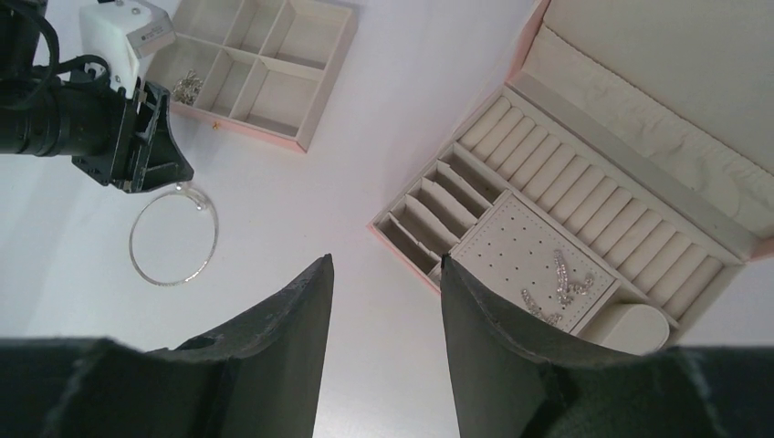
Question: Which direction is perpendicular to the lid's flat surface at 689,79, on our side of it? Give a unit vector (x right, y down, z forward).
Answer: (-0.70, 0.67, -0.23)

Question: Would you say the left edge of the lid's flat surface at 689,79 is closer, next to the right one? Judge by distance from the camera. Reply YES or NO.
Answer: NO

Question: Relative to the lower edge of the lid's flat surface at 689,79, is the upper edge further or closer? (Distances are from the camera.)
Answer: Closer.

